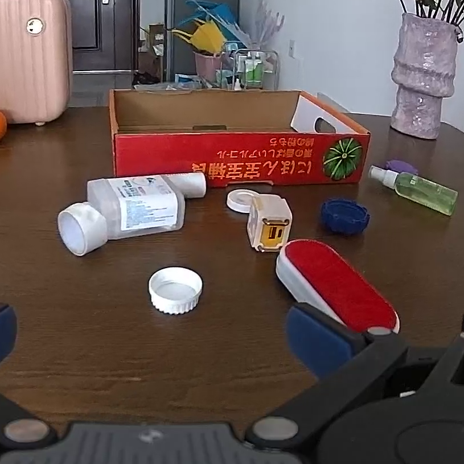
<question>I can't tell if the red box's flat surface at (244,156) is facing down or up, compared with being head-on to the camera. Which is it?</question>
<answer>down</answer>
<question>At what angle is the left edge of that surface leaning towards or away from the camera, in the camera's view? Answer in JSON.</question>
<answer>{"direction": "towards", "degrees": 18}</answer>
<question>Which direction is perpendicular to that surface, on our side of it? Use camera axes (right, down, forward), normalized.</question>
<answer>x=0.25, y=0.56, z=-0.79</answer>
